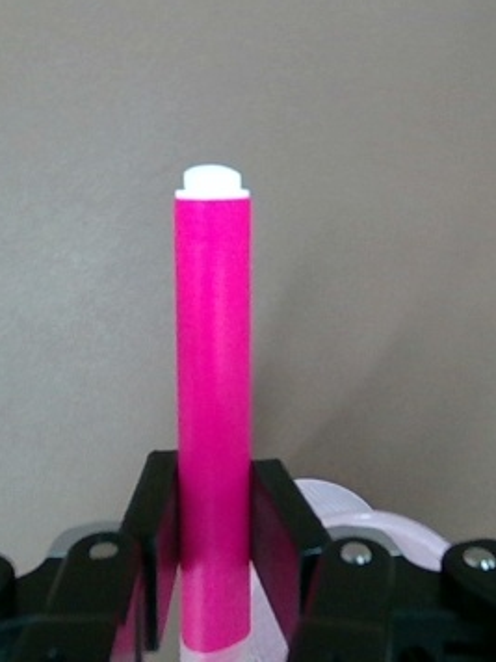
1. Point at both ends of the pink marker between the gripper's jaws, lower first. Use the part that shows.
(217,653) and (213,166)
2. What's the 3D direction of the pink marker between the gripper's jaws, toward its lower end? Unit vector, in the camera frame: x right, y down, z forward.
(0.00, 0.97, 0.25)
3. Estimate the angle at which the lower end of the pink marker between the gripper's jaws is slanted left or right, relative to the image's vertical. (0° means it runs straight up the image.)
0 degrees.
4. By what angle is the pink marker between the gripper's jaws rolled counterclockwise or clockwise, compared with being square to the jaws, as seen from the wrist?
Clockwise by 1 degree.
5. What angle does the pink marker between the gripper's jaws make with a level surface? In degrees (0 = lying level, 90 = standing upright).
16 degrees.
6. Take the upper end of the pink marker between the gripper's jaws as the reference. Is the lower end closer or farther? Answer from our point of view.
Farther.
